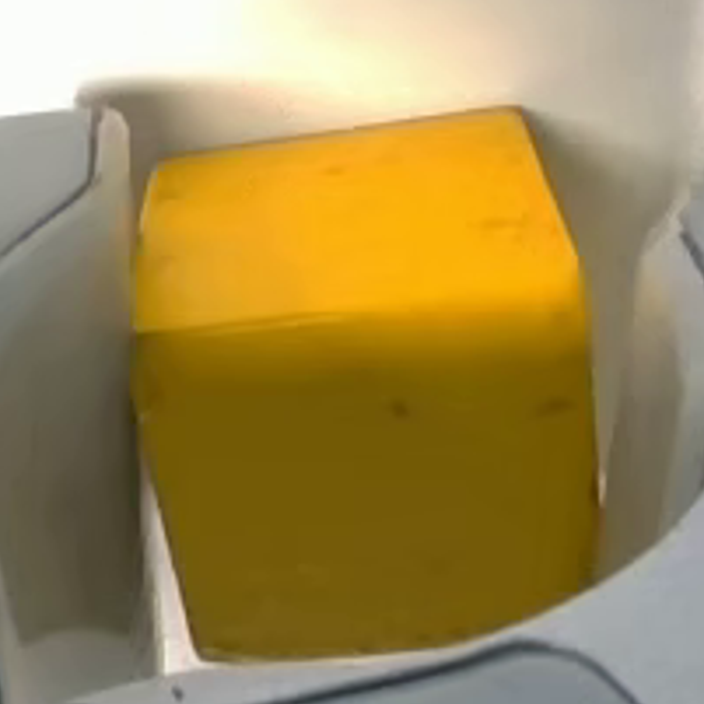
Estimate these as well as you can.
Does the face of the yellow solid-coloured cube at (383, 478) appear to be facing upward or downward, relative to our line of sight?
down
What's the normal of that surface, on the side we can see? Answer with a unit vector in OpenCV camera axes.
[0.04, 0.50, -0.87]
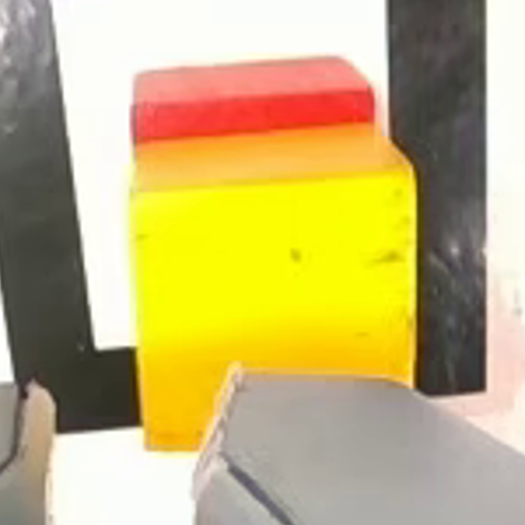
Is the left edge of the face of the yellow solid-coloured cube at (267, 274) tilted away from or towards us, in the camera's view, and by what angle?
3 deg towards
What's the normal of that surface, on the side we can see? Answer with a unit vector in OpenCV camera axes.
[0.04, 0.12, -0.99]
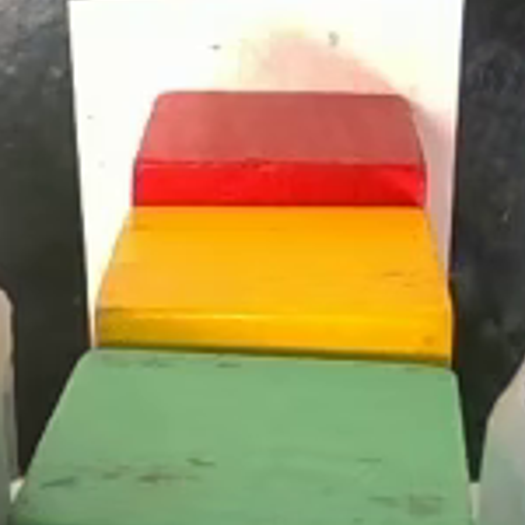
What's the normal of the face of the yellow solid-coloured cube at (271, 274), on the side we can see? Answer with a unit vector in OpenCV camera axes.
[0.02, -0.94, -0.35]
